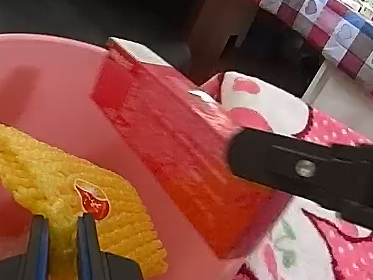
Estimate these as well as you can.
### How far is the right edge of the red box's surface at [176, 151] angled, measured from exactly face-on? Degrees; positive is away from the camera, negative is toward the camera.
-43

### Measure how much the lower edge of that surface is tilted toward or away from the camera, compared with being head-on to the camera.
6° toward

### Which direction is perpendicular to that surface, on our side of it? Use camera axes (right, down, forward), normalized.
(-0.66, -0.09, -0.75)

